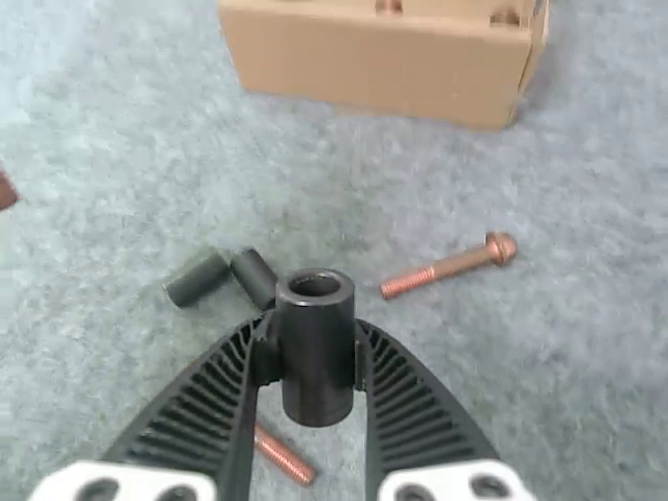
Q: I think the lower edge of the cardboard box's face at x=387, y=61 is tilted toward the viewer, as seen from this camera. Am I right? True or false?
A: False.
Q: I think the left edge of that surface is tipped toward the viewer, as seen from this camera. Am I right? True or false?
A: False.
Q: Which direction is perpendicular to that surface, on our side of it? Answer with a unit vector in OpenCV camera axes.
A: [-0.29, 0.85, -0.43]
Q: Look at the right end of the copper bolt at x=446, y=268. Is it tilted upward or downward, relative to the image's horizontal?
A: Up.
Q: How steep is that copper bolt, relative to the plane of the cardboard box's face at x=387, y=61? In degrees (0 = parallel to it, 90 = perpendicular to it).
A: 34 degrees.
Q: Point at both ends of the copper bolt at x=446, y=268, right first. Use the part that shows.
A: x=516, y=243 and x=380, y=290
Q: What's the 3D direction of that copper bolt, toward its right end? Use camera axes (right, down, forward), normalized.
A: [0.95, -0.33, 0.00]
